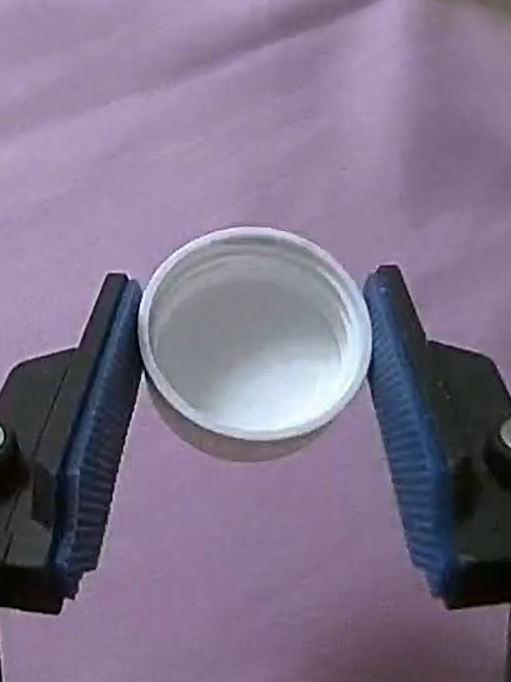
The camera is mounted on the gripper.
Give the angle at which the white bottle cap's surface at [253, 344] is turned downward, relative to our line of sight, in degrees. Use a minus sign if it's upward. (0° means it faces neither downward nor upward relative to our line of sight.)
-17
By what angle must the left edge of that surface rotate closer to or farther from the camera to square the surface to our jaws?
turn it 8 deg closer to the camera
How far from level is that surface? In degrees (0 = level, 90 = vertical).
22 deg
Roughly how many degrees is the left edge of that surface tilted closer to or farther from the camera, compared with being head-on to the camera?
8 deg farther
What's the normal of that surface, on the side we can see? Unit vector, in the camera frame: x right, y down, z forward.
[-0.13, -0.30, -0.95]
